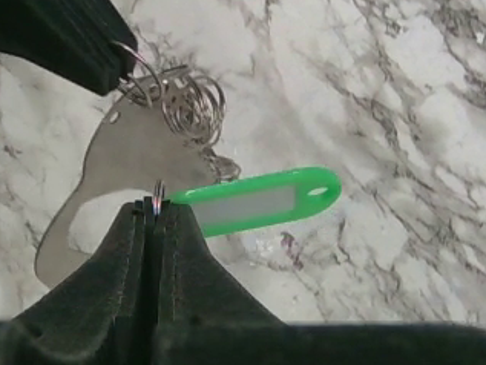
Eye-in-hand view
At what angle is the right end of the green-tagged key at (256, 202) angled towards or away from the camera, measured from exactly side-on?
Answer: away from the camera by 6°
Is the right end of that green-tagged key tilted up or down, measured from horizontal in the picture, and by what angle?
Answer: up by 10°
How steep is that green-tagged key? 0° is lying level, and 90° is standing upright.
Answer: 4°
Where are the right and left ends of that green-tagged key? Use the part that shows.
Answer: (341, 187) and (172, 217)
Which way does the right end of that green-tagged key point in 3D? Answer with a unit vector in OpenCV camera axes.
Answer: (0.98, -0.18, 0.09)
